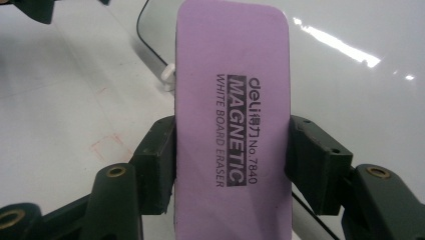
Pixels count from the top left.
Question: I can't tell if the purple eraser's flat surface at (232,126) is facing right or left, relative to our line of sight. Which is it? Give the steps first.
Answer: Normal (right, down, forward): (0.11, -0.02, -0.99)
Result: right

